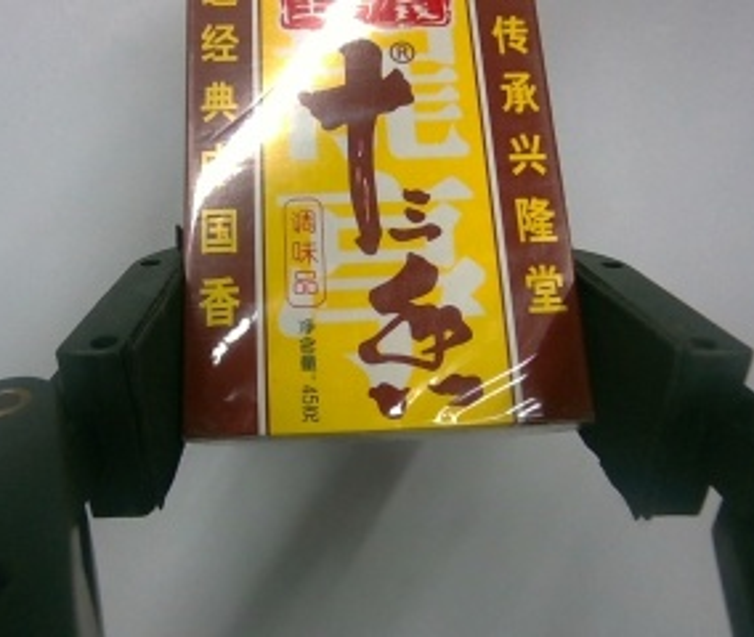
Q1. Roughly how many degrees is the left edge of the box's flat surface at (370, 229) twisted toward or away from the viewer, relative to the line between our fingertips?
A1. 2 degrees toward the viewer.

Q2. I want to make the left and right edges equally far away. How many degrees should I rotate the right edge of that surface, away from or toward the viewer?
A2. Turn it 5 degrees toward the viewer.

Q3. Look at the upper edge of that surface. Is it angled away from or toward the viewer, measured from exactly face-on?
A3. Away from the viewer.

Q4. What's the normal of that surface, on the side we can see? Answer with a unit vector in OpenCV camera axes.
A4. x=0.10, y=-0.22, z=-0.97

